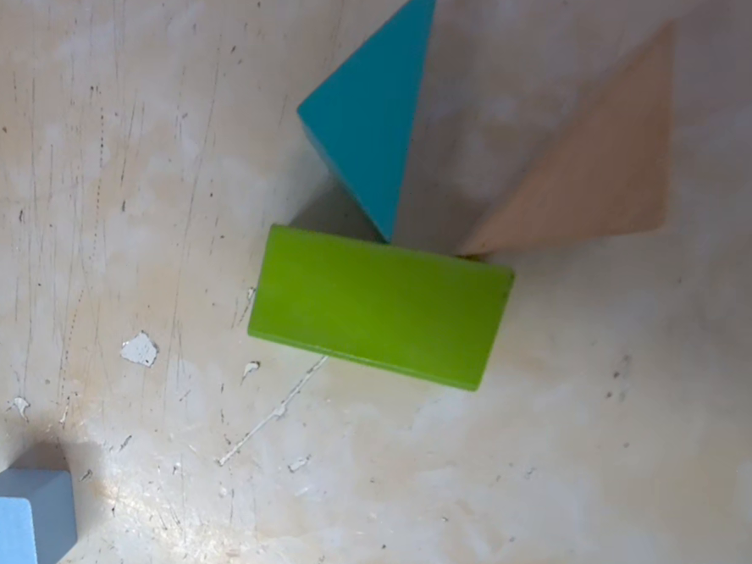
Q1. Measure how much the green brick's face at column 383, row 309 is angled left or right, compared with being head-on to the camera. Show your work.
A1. Normal (right, down, forward): x=0.03, y=0.02, z=-1.00
Result: Right by 2 degrees.

